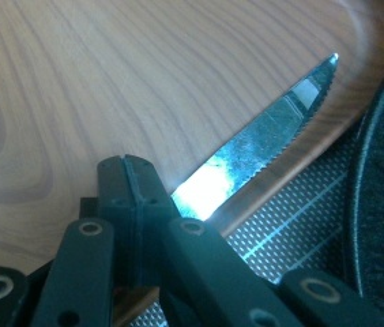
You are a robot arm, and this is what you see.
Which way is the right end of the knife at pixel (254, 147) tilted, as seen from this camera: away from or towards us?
away
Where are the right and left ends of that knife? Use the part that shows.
(348, 60) and (181, 215)
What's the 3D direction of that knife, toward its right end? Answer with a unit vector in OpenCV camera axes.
(0.70, -0.68, 0.21)
